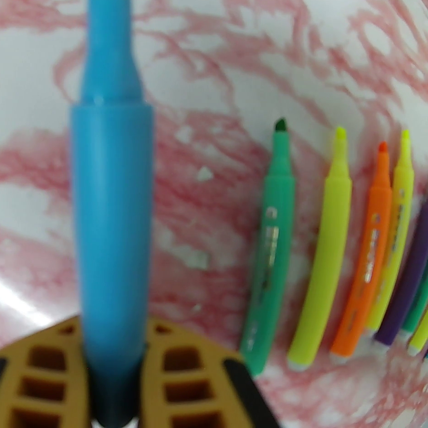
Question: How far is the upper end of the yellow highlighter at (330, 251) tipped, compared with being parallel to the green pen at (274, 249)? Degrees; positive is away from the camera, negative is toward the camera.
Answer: 2

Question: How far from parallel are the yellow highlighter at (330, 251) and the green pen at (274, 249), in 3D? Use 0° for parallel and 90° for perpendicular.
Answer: 3 degrees

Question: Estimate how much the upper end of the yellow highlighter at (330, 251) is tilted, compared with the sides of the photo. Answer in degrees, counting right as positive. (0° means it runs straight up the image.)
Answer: 10

